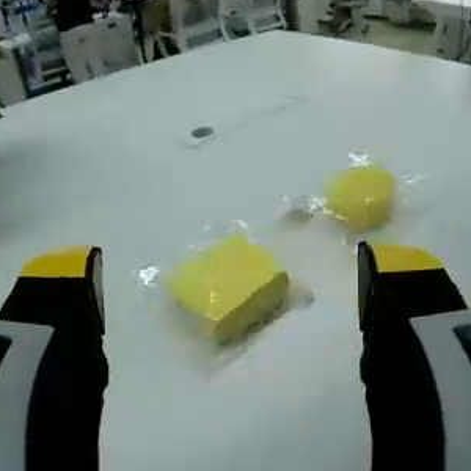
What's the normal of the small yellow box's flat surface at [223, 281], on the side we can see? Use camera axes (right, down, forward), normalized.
[-0.12, -0.70, -0.71]
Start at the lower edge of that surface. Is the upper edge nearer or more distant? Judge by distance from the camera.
More distant
